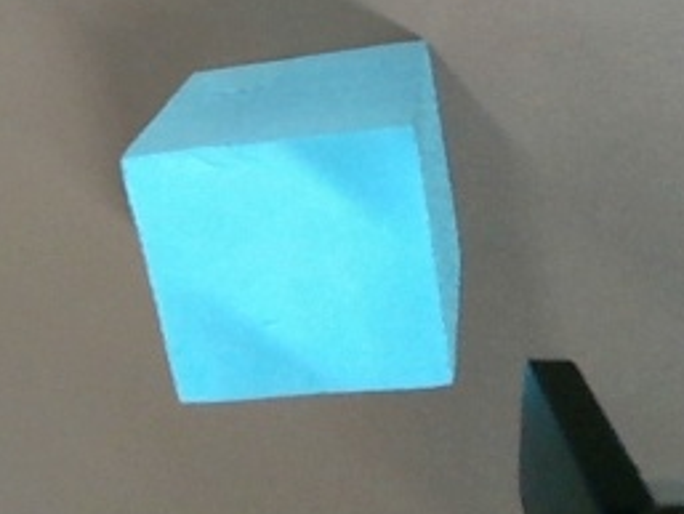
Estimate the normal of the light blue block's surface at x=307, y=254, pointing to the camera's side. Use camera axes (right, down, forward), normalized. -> (-0.13, 0.46, -0.88)
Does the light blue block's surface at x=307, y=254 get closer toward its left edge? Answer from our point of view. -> nope
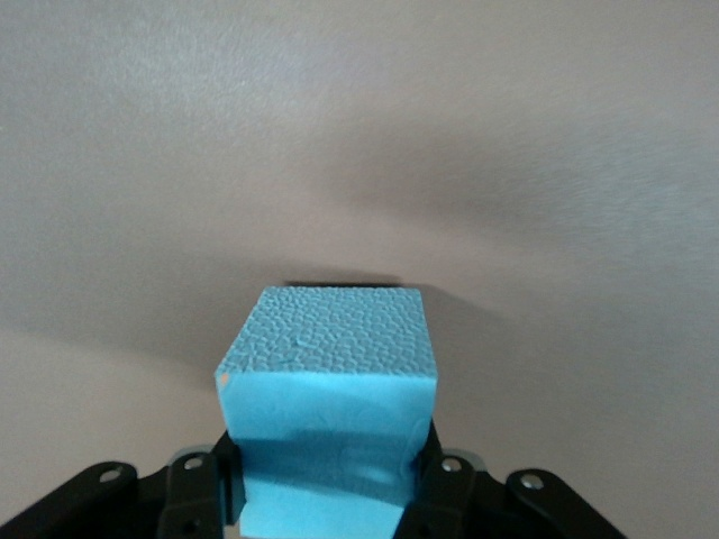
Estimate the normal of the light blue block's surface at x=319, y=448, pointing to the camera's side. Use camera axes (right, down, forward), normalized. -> (-0.05, 0.33, -0.94)
